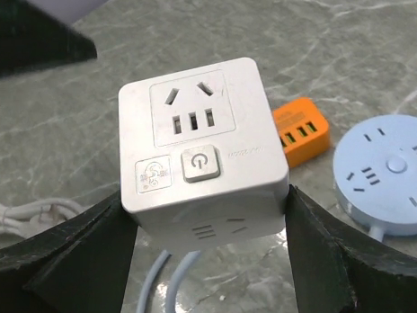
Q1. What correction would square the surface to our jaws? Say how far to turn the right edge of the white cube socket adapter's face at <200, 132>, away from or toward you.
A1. Turn it away from me by 7°

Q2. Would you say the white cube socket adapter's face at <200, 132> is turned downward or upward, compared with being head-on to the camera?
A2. Upward

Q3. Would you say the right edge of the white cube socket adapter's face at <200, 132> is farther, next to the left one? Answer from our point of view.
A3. No

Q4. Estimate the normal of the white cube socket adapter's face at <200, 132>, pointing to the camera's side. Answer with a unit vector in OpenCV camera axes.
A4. [-0.16, -0.47, -0.87]

